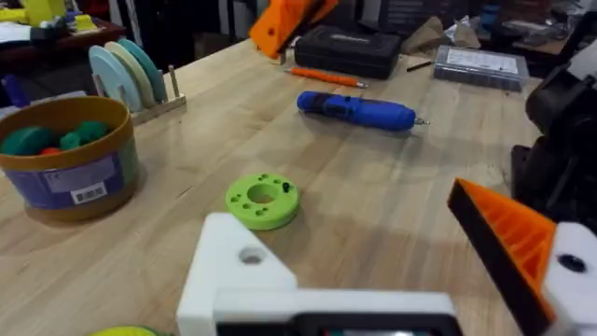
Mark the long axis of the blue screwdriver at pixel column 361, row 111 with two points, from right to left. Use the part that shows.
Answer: column 429, row 124 and column 297, row 99
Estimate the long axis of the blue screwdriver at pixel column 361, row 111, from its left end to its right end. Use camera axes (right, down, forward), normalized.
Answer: [0.91, 0.24, -0.32]
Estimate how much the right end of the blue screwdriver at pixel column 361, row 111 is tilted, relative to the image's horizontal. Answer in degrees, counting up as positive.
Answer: -11
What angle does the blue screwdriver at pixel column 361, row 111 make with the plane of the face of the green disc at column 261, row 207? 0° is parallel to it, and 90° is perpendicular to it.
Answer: 1°
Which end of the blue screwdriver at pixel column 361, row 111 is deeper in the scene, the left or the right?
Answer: left
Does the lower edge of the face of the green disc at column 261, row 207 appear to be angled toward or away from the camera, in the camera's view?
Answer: toward
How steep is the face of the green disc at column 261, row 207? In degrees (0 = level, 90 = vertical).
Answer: 2°
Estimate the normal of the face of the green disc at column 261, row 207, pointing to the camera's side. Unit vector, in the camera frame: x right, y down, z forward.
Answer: [0.01, -0.80, -0.60]
